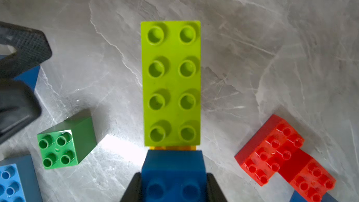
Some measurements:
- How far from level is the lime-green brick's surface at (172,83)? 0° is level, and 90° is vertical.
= 2°
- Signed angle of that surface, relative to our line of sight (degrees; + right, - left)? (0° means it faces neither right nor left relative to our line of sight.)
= 0
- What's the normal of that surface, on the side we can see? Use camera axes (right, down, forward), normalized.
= x=0.05, y=0.15, z=-0.99
